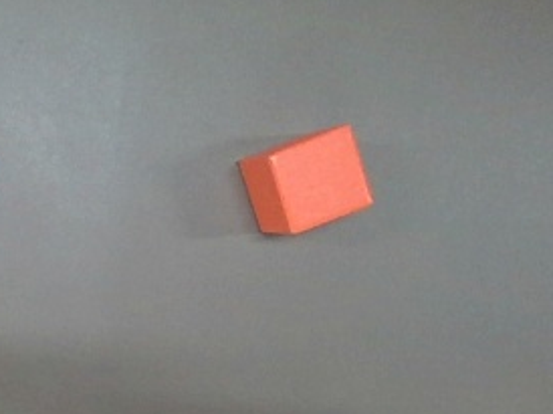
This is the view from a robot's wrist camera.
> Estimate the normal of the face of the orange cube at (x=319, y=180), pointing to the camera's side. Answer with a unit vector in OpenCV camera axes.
(0.37, -0.04, -0.93)
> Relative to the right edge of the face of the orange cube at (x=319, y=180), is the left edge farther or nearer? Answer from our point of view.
nearer
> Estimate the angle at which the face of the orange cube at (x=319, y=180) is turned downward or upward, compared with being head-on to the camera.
upward by 4°
